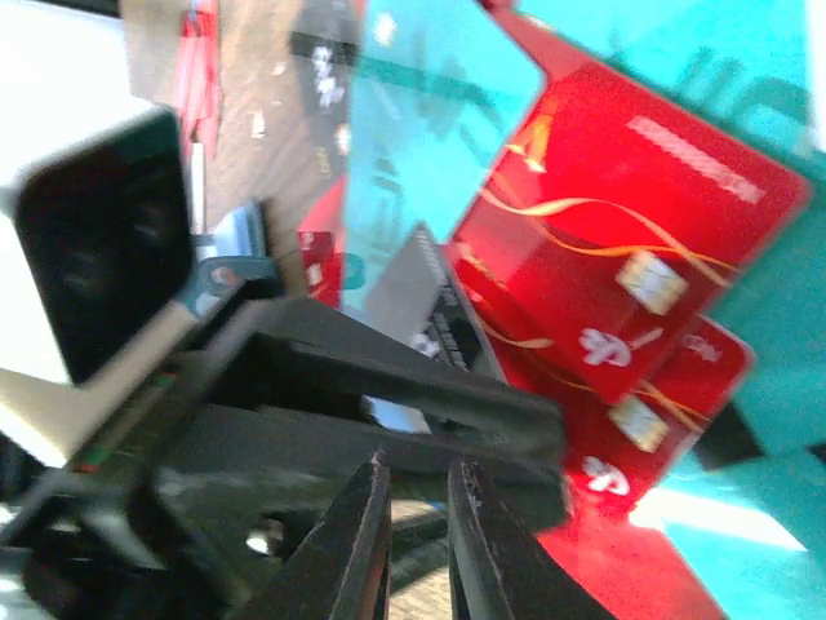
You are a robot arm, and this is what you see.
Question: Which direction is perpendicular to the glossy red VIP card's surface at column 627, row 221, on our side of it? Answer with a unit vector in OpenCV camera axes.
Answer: [-0.81, 0.10, -0.58]

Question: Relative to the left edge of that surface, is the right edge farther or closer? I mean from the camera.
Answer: Closer

